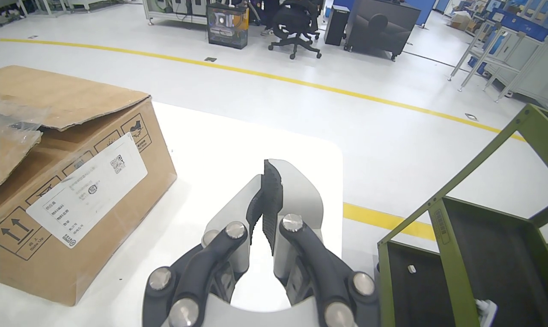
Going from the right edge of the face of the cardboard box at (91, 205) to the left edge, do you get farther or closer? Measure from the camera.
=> closer
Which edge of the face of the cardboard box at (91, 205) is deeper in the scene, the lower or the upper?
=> lower
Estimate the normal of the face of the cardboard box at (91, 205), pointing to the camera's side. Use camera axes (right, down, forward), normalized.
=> (0.95, 0.29, -0.14)
